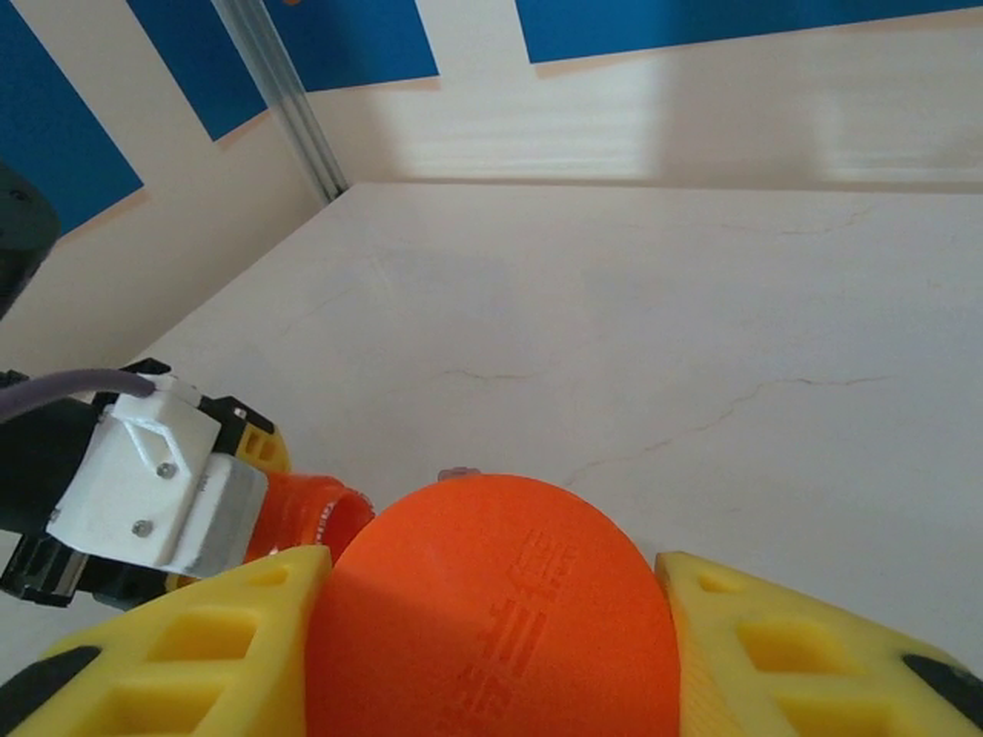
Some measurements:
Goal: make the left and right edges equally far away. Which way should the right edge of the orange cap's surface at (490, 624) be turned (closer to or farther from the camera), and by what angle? Turn it 2° closer to the camera.
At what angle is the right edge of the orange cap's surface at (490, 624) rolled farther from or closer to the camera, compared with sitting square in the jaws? 2° farther from the camera.
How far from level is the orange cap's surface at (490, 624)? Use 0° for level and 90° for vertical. 26°.
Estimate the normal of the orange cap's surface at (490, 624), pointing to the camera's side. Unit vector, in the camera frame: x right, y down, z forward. [0.04, -0.51, -0.86]
